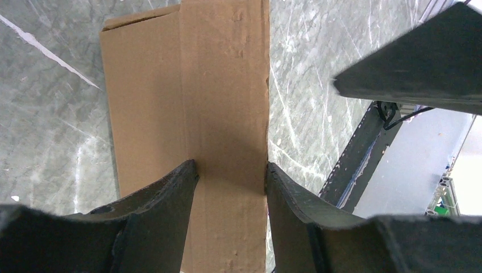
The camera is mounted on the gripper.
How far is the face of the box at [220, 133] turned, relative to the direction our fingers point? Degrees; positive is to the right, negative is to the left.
-17
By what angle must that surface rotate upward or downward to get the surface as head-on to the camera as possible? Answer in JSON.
{"turn": "up", "degrees": 9}
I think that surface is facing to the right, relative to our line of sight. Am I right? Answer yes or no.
No.
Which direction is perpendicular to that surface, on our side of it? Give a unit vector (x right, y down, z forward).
[-0.23, 0.16, -0.96]
